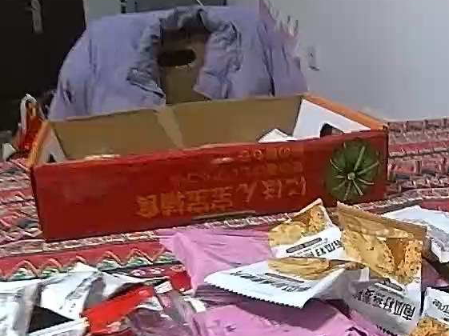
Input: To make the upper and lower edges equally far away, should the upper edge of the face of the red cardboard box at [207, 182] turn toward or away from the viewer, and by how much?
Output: Turn it away from the viewer by 20°.
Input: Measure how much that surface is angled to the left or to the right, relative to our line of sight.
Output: Right by 12°.
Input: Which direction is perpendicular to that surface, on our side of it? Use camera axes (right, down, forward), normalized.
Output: x=0.22, y=0.31, z=-0.93
